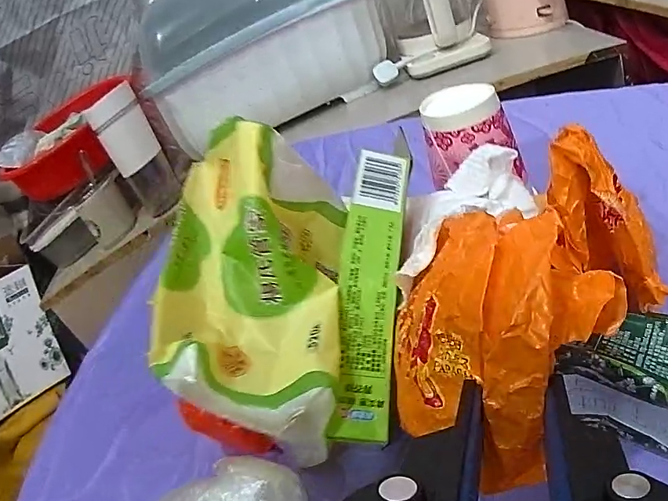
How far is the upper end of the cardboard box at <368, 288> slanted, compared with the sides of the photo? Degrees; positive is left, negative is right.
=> -4
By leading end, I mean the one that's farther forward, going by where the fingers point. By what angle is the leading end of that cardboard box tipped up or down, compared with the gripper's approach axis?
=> up by 49 degrees
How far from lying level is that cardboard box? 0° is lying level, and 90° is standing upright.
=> 21 degrees
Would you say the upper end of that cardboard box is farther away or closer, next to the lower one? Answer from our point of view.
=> farther away
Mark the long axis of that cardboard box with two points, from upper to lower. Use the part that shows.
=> <385, 133> and <362, 443>
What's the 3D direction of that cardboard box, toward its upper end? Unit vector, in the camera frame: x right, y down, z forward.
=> [0.11, -0.87, 0.47]
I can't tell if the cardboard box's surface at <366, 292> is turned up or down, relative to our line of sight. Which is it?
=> up
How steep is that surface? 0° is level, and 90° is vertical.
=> 40 degrees
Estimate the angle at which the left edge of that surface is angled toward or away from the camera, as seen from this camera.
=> toward by 9 degrees
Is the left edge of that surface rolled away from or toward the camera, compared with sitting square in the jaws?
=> toward
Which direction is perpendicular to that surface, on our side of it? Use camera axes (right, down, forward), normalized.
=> [0.09, -0.46, -0.88]
